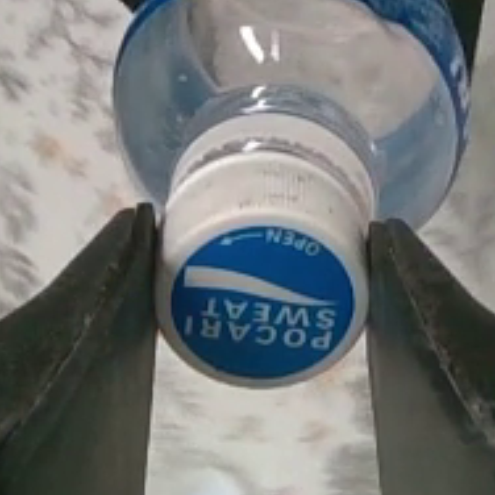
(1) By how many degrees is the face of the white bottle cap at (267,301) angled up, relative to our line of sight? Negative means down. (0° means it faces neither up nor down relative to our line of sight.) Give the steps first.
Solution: Normal (right, down, forward): (0.00, 0.52, -0.85)
Result: -35
